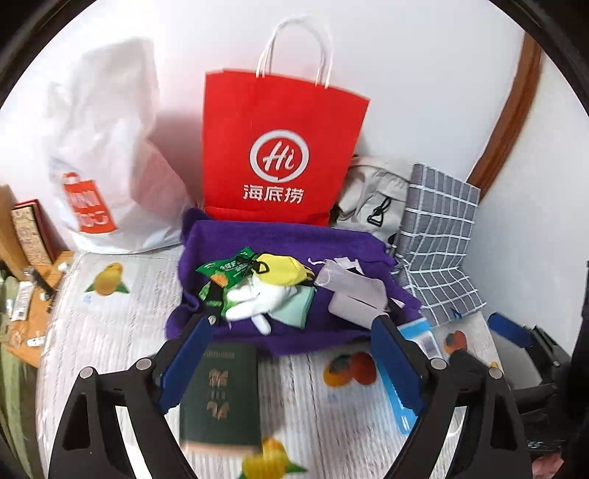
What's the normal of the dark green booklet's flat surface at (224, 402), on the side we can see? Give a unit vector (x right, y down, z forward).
(0.21, -0.70, -0.68)
